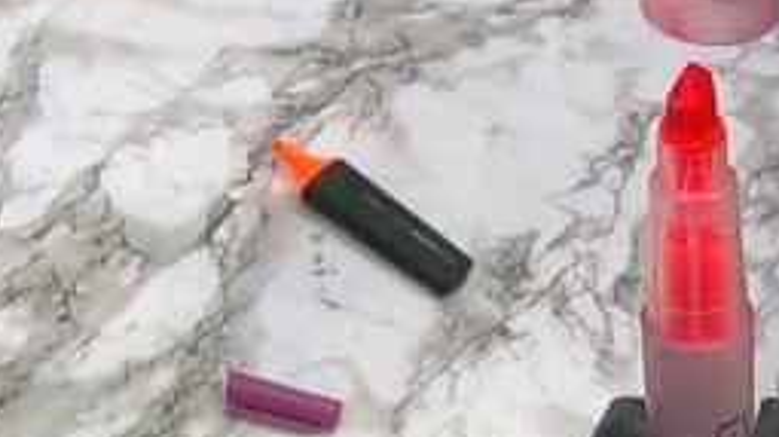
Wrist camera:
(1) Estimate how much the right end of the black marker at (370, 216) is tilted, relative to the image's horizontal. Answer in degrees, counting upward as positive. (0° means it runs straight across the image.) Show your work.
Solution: Ends: right (462, 283); left (274, 144)
Result: -36
